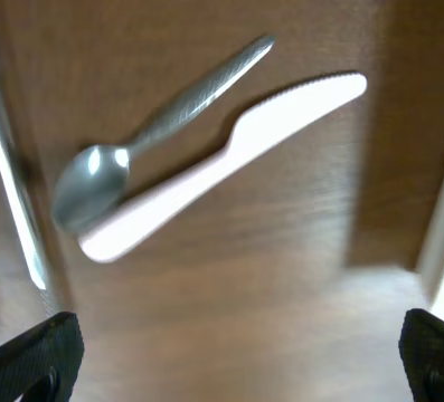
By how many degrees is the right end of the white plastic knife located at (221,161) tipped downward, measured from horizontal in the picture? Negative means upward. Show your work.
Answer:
Ends: right (357,65); left (87,257)
Result: -35
